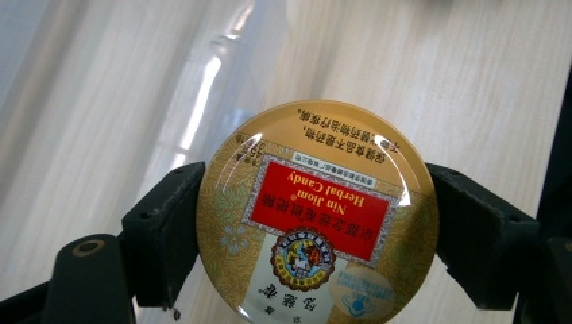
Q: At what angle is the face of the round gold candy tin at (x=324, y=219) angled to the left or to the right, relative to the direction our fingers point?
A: Left by 1°.
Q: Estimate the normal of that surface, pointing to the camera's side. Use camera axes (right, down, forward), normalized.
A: (-0.02, -0.03, -1.00)
